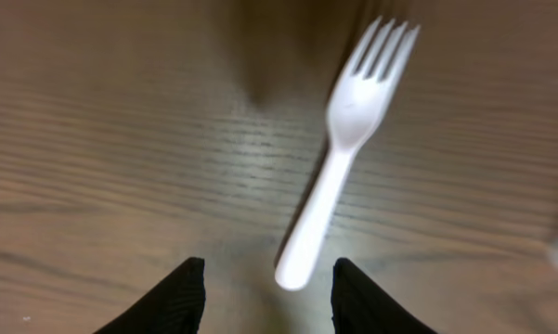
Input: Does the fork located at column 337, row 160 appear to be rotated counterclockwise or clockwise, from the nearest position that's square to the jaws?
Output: CW
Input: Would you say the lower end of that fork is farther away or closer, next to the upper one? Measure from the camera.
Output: farther away
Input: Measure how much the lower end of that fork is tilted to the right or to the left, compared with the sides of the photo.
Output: 21 degrees left
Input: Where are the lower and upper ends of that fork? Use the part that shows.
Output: column 287, row 290 and column 391, row 18
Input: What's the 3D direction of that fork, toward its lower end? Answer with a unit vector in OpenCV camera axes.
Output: (-0.26, 0.87, 0.41)
